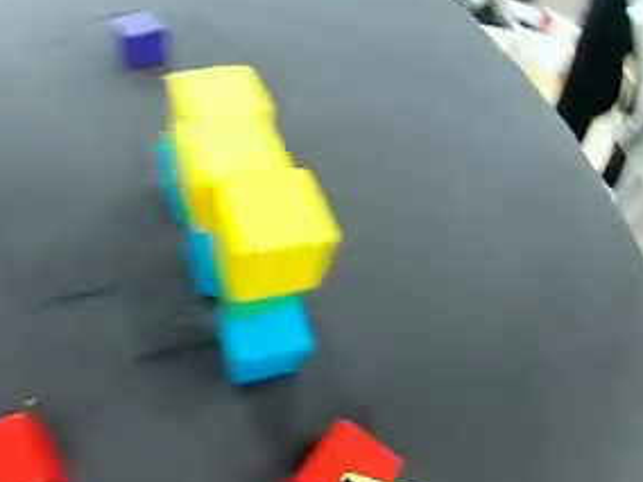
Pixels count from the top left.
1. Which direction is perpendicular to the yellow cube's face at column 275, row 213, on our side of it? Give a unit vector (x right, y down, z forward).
[0.24, -0.56, -0.79]
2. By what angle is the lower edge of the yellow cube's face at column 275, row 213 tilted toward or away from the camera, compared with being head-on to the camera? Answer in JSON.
{"direction": "toward", "degrees": 38}
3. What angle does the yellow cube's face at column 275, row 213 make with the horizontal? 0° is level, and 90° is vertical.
0°
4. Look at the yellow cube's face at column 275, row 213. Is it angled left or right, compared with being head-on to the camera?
right
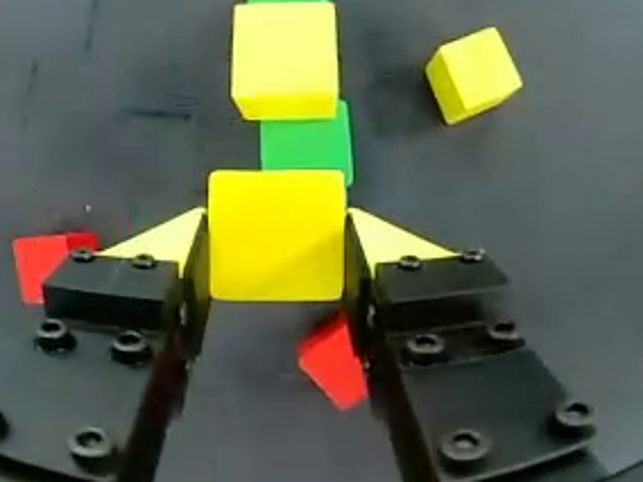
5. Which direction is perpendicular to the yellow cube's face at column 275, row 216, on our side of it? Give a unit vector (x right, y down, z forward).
[0.07, -0.21, -0.97]
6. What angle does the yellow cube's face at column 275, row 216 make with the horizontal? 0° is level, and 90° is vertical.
15°
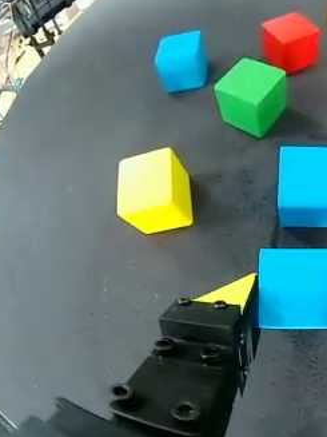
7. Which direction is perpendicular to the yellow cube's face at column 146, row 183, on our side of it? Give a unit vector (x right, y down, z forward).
[-0.40, -0.31, -0.86]
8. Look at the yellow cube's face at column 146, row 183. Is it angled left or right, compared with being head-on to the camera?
left
